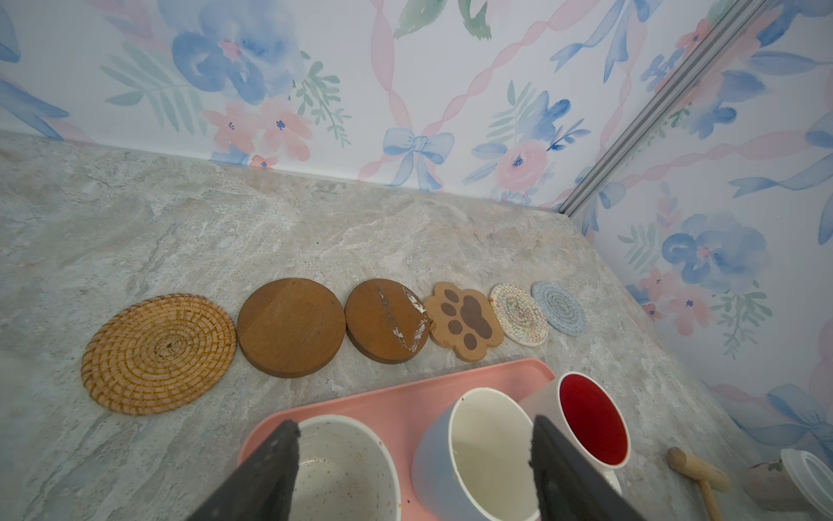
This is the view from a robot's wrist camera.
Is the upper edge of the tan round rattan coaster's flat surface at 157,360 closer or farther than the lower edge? farther
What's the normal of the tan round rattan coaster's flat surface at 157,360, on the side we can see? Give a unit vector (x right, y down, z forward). (0.37, -0.63, -0.68)
